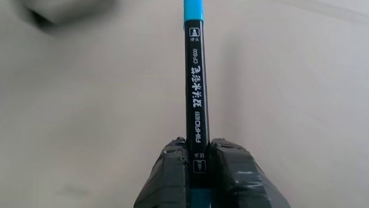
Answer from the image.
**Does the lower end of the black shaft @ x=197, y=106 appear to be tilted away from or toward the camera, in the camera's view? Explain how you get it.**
Ends: lower x=200, y=187; upper x=193, y=20
Axis, upper to lower (right, down, forward): x=0.03, y=0.95, z=-0.32
Result: toward

